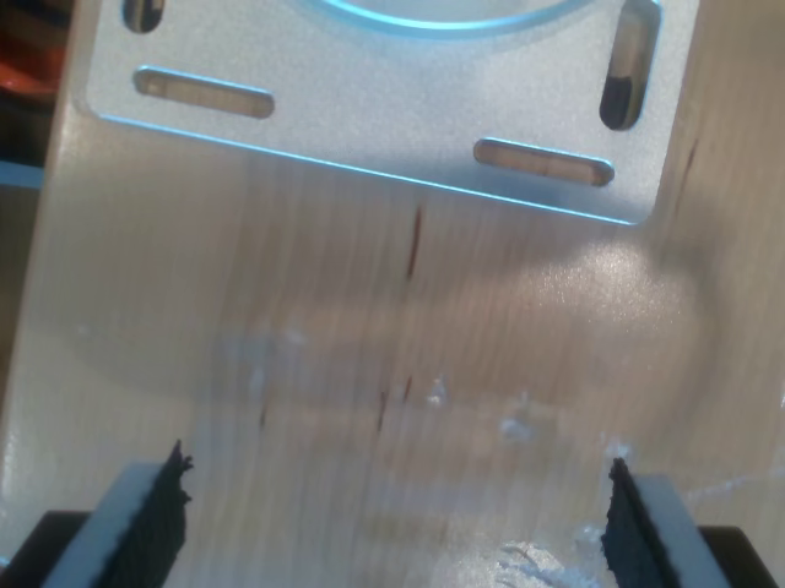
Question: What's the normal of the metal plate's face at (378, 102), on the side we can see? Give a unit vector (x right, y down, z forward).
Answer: [0.00, 0.11, -0.99]

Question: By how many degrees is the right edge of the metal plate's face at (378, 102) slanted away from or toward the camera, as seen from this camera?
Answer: toward by 1 degree

